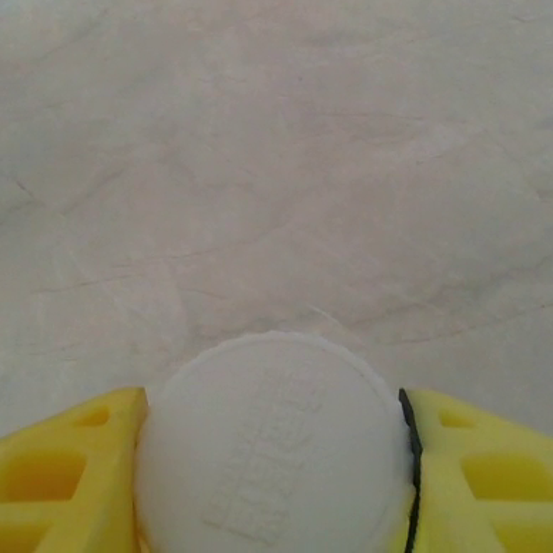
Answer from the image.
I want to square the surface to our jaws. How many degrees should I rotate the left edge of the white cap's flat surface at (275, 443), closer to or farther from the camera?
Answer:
Turn it closer to the camera by 6°
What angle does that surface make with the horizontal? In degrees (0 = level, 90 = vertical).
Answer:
17°
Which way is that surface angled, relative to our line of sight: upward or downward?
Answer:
Upward
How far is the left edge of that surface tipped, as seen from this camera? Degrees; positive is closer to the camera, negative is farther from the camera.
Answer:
-7
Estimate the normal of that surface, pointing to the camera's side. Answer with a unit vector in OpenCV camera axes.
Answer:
x=-0.11, y=-0.58, z=-0.81
